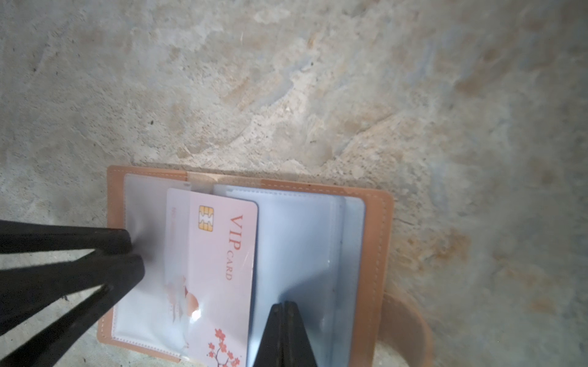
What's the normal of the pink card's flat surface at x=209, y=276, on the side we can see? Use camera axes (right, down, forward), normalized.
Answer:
x=-0.27, y=0.00, z=-0.96
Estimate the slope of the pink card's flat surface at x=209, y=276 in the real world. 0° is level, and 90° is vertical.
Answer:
2°
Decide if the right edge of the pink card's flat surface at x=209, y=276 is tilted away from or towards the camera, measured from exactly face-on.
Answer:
Towards the camera
